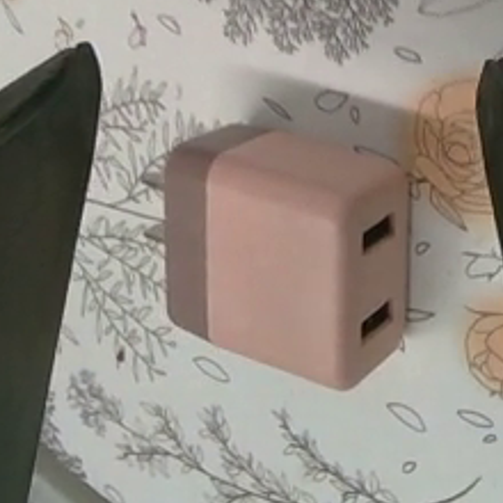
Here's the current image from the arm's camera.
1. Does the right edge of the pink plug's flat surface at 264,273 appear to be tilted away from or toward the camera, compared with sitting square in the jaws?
toward
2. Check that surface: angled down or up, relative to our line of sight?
down
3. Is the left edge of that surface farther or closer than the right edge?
farther
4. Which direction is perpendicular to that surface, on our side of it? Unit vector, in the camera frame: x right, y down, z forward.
(-0.60, 0.34, -0.72)
